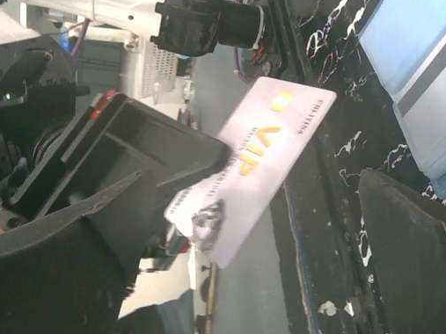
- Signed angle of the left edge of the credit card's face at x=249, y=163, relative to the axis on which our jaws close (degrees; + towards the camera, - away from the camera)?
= -33
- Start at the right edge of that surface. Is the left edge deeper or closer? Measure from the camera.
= Deeper
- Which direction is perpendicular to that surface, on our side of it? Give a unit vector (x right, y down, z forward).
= [-0.60, -0.42, -0.68]
